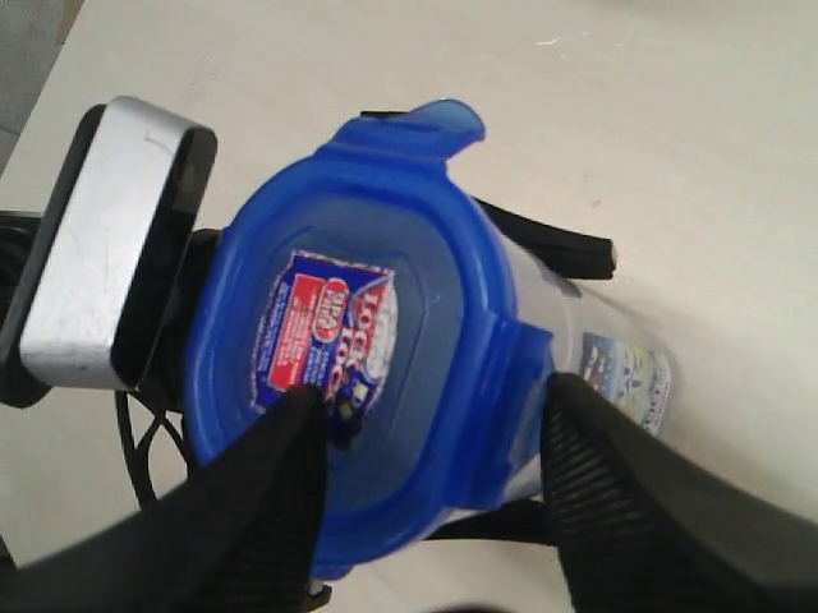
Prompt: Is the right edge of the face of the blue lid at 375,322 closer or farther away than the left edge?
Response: Closer.

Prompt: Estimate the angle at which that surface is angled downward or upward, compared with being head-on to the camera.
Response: 5° upward.

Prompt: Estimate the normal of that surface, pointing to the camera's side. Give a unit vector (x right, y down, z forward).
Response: (-0.45, -0.09, -0.89)

